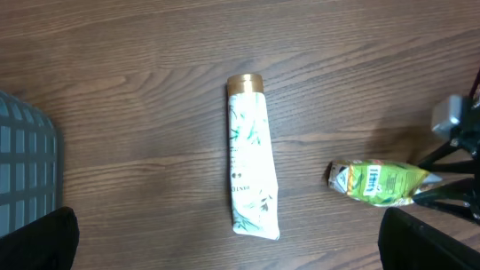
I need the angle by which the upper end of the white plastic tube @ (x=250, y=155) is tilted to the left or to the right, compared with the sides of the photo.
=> To the left by 6 deg.
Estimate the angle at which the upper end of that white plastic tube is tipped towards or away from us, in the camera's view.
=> Away from us by 2 deg.
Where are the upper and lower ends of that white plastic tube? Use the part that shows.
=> (x=242, y=75) and (x=259, y=240)
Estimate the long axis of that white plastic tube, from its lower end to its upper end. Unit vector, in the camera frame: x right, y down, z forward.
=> x=-0.09, y=-0.99, z=0.10
